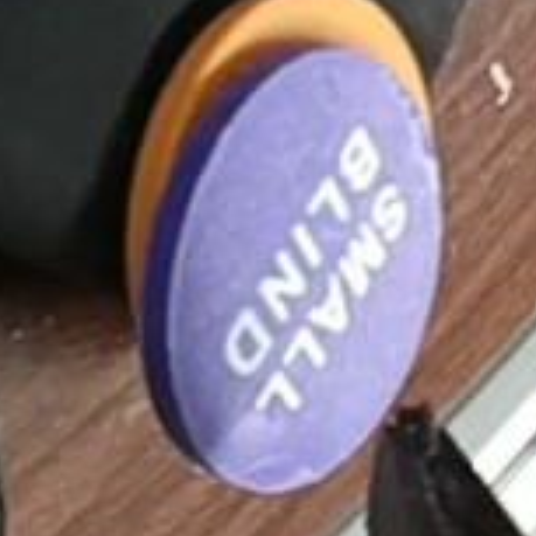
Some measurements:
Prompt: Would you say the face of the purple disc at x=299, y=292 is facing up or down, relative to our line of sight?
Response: down

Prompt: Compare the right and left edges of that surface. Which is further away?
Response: the right edge

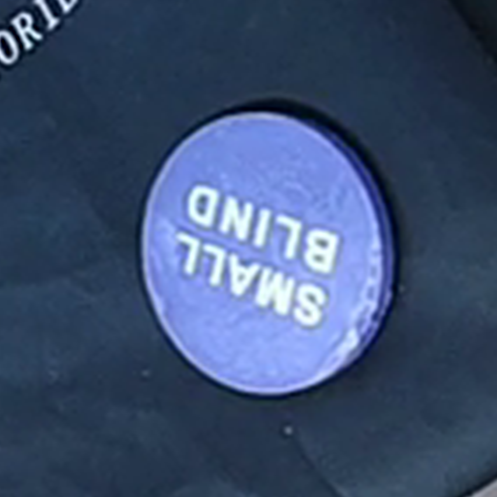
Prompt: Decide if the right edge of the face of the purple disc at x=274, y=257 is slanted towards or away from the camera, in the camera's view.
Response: towards the camera

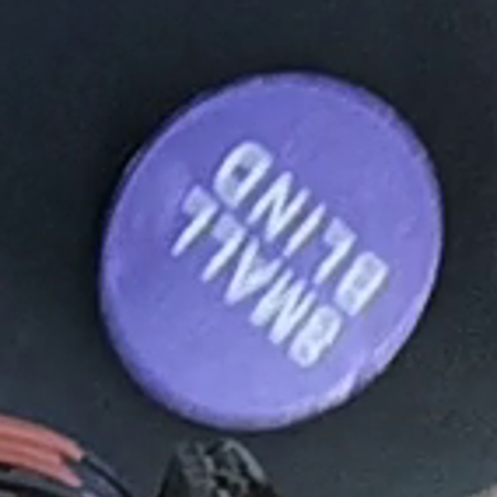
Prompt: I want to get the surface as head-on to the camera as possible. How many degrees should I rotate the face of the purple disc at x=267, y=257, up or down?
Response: turn it 15 degrees up

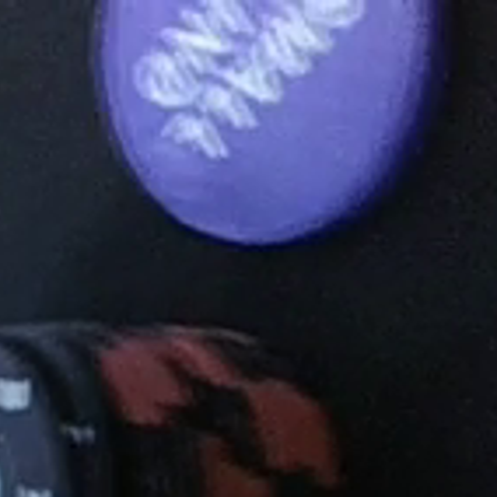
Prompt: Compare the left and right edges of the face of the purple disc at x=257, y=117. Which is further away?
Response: the left edge

